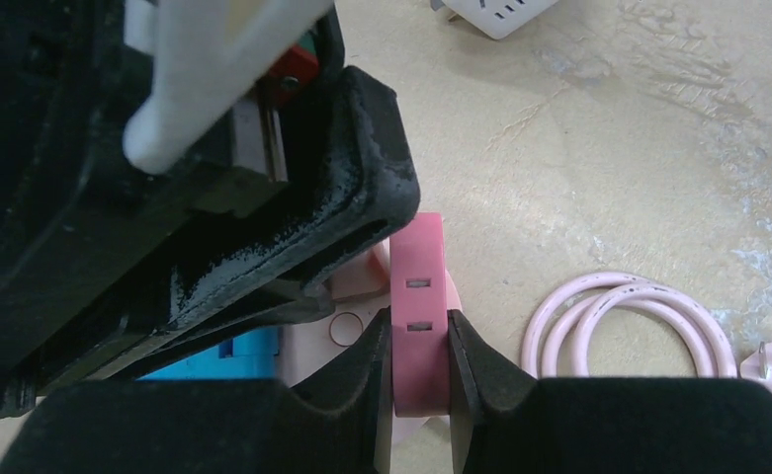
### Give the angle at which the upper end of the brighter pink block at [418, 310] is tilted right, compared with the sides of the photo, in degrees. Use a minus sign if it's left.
-2

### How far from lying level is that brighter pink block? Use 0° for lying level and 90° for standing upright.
0°

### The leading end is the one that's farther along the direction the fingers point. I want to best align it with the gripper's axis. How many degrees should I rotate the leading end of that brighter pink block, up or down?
turn it down by 29°

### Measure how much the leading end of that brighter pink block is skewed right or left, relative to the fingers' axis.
left by 3°

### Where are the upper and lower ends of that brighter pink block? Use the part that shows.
[415, 212] and [422, 415]

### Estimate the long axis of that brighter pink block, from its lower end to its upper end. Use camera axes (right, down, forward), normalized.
(-0.02, -0.97, 0.26)

